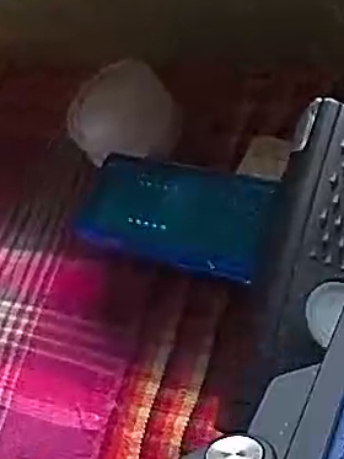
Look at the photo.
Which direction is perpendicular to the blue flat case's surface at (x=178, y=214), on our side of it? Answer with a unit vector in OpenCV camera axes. x=-0.53, y=-0.40, z=-0.74
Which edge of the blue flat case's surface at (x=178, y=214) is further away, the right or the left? left
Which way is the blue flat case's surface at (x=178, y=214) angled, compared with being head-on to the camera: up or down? up
